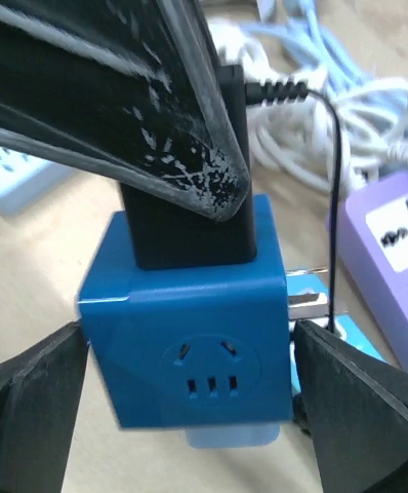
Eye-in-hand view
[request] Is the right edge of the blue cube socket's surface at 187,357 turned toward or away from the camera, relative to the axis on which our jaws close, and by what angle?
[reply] toward by 3 deg
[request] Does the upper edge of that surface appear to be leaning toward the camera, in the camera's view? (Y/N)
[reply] Y
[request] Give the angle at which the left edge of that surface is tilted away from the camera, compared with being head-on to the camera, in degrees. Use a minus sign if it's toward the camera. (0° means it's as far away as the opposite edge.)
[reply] 5
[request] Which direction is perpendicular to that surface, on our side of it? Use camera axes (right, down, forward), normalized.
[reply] (-0.04, 0.48, -0.88)
